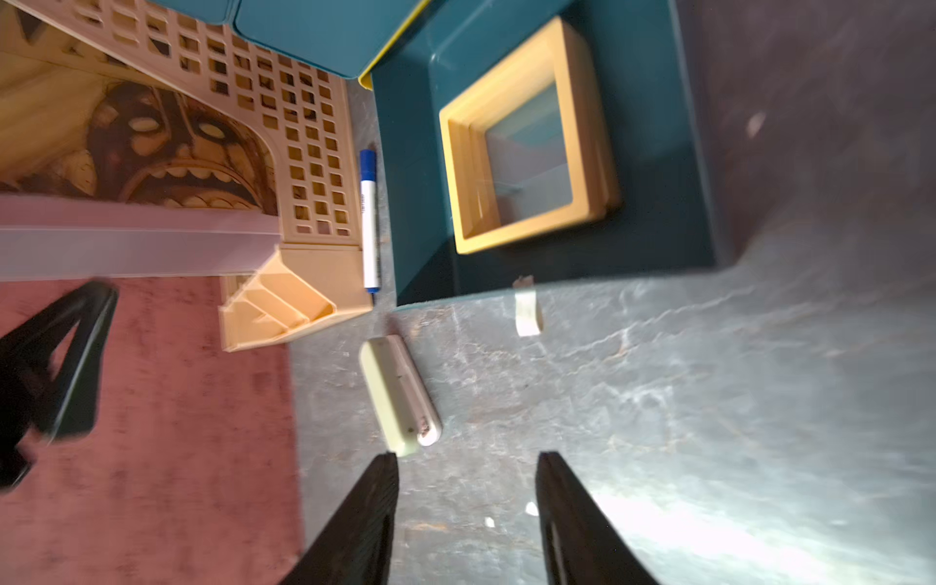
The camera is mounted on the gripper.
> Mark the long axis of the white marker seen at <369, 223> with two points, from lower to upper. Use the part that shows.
<371, 293> and <367, 149>
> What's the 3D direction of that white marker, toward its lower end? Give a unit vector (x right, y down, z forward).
(0.02, 1.00, 0.05)
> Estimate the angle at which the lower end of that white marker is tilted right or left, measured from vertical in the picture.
right by 2 degrees
